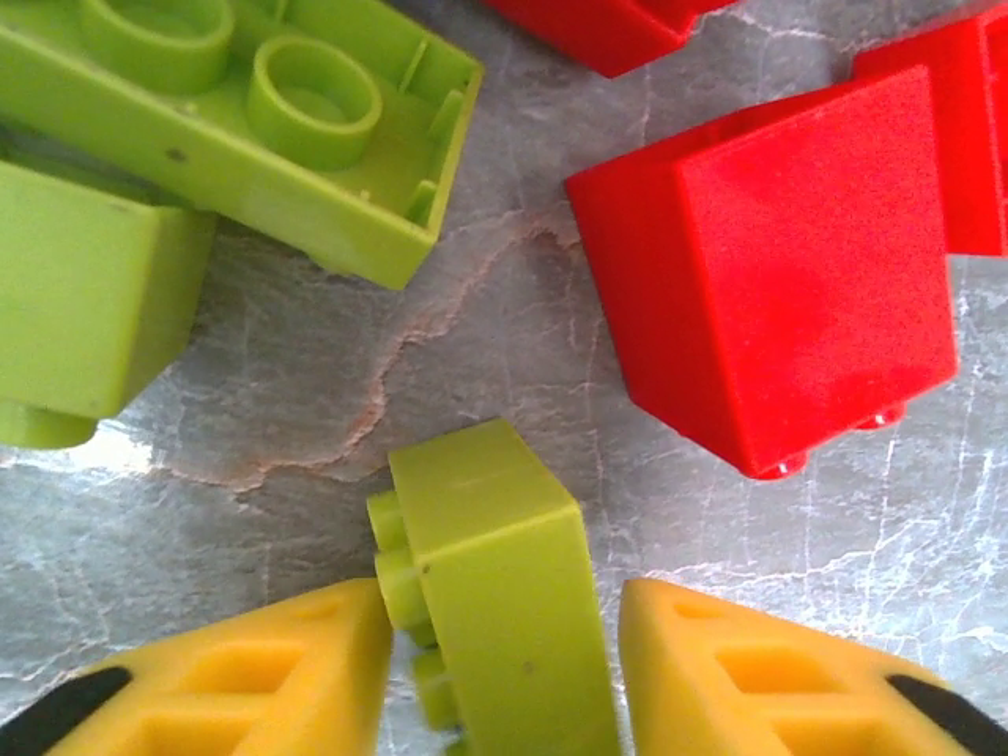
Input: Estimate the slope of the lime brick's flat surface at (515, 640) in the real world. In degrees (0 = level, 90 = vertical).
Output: 3 degrees
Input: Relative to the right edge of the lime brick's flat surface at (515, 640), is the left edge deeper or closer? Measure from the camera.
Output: closer
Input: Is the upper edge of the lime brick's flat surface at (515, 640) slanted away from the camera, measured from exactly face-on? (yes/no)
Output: no
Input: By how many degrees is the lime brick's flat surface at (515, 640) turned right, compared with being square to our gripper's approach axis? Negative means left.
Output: 15
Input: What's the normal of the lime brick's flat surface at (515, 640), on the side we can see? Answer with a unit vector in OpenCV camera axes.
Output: [0.24, 0.21, -0.95]
